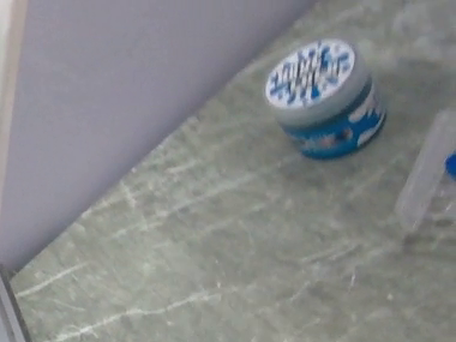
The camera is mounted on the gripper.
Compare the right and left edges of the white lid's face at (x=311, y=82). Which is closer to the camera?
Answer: Right
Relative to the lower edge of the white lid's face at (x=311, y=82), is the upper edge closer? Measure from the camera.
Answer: No
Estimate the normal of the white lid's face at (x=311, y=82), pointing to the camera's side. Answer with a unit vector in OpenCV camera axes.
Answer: (-0.40, -0.52, -0.75)
